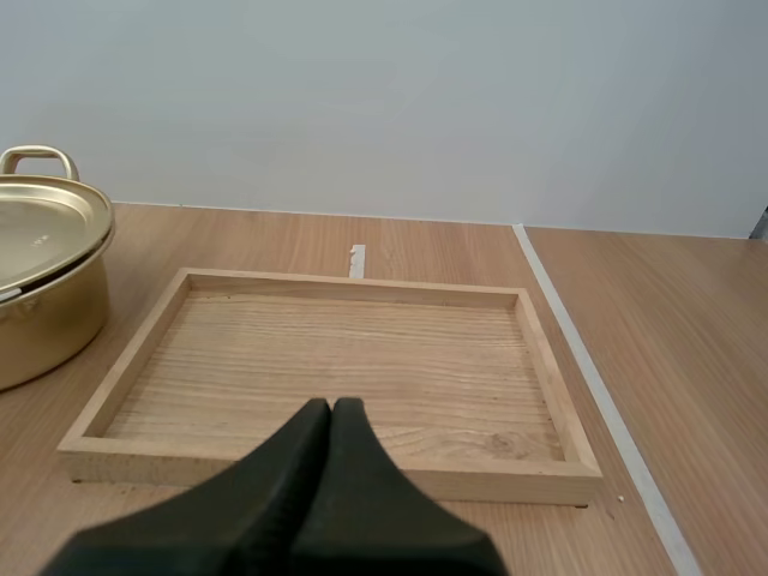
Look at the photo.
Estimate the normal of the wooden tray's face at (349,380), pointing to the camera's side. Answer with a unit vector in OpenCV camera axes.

[0.07, -0.81, -0.58]

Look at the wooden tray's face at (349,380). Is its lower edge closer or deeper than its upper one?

closer

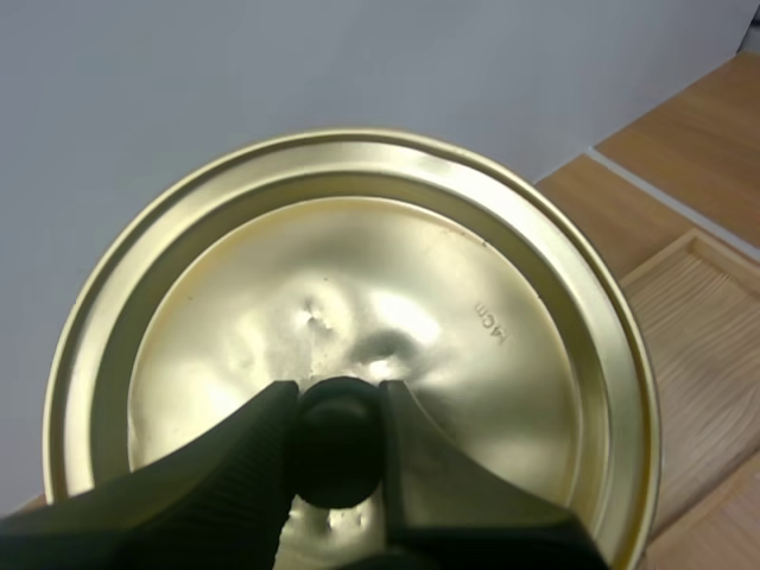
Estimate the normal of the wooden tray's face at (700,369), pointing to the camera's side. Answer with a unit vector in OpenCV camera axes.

[-0.17, -0.55, -0.81]

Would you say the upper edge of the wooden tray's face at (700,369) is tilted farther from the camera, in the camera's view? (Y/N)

Y

